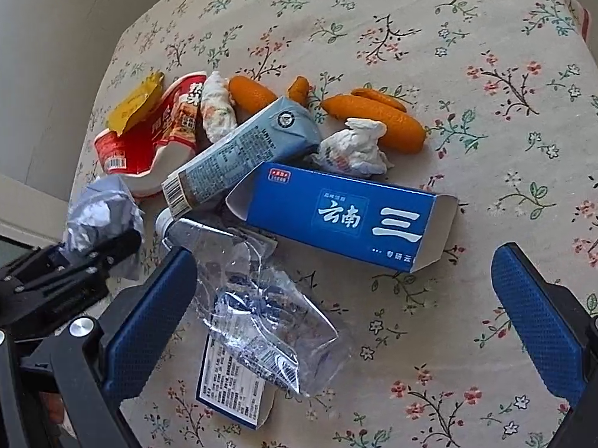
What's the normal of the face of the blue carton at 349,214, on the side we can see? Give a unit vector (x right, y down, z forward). (-0.49, -0.12, -0.87)
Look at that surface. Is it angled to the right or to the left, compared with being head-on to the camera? Left
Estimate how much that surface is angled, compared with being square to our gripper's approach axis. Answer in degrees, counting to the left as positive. 26
